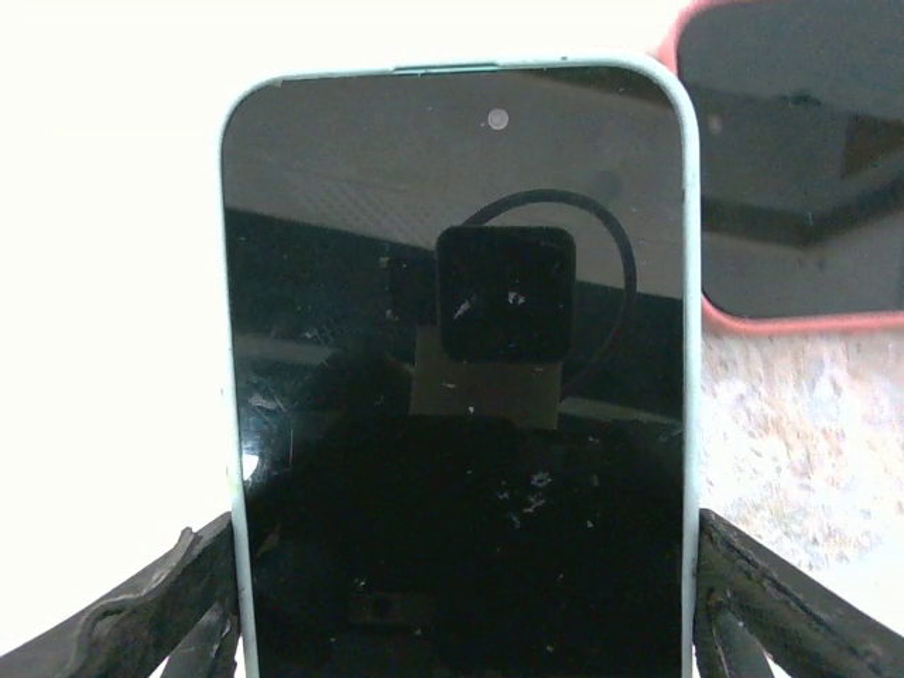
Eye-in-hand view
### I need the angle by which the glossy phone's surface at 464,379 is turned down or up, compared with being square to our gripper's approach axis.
22° up.

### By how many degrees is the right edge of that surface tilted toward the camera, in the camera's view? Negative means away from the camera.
2

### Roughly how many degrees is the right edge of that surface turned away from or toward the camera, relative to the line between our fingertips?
2° toward.

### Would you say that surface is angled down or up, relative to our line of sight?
Down.

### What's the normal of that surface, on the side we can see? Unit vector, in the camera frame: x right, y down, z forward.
x=-0.06, y=0.07, z=-1.00

